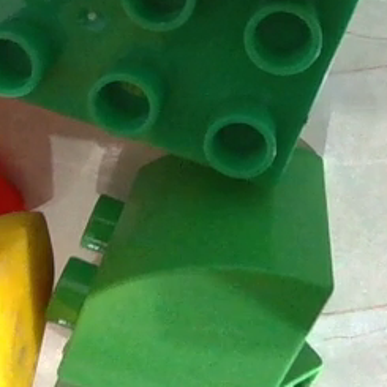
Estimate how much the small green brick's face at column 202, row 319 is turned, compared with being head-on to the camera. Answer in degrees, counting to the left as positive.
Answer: 10
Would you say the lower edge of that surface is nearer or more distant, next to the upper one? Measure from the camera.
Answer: More distant
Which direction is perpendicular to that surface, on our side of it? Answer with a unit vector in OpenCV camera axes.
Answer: [-0.13, 0.64, -0.76]
